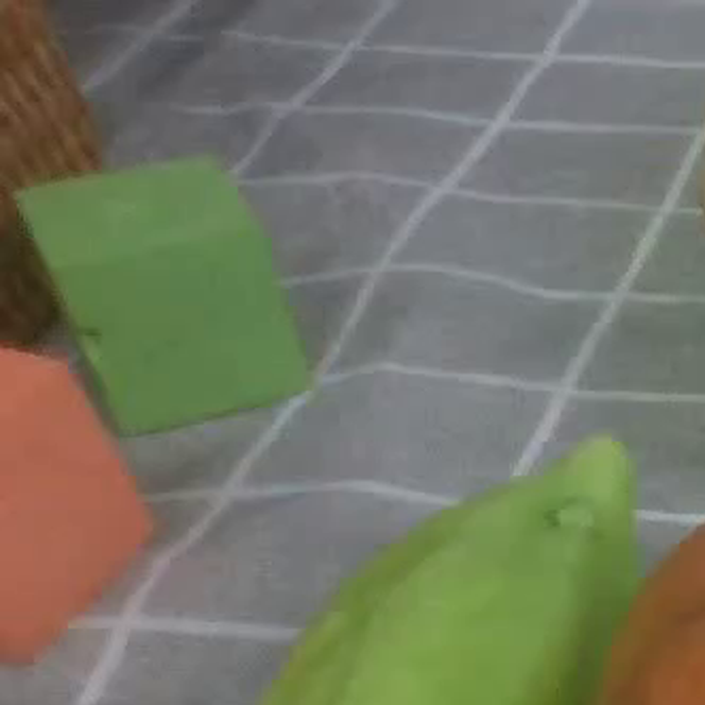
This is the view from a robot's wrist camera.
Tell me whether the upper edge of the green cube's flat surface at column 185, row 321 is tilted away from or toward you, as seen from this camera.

Toward.

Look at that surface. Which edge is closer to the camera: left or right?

Left.

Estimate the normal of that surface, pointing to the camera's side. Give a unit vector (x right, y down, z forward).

x=0.26, y=0.44, z=-0.86

